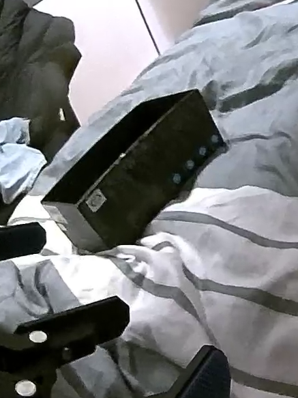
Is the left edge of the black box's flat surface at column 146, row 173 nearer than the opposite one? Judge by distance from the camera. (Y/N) Y
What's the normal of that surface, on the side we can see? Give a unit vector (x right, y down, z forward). (0.52, 0.02, -0.85)
